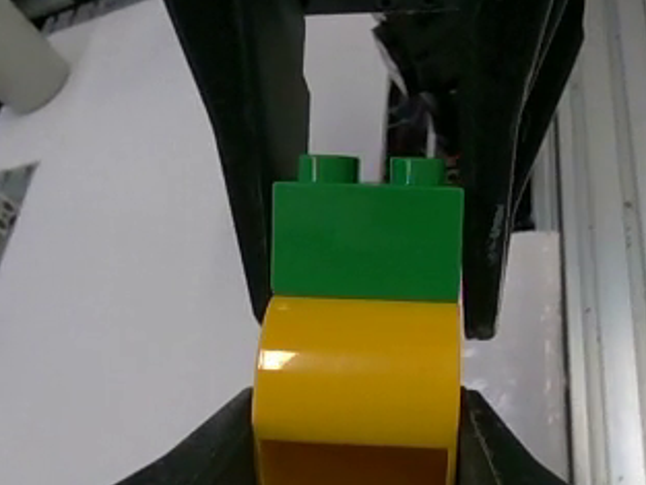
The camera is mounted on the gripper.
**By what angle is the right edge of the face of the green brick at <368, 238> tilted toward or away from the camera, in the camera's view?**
4 degrees toward the camera.

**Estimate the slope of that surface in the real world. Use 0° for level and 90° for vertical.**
43 degrees.

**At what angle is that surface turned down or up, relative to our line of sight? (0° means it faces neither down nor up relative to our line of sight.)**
2 degrees down.

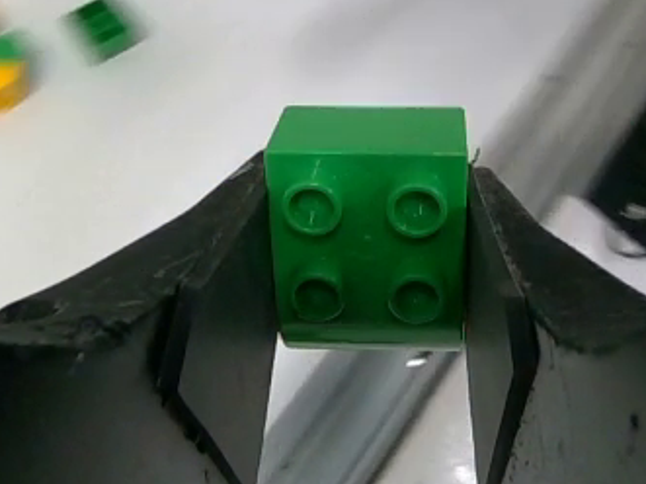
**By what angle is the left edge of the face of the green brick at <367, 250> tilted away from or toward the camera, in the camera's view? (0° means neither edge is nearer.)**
4 degrees away from the camera.

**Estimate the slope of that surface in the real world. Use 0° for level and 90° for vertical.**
47 degrees.

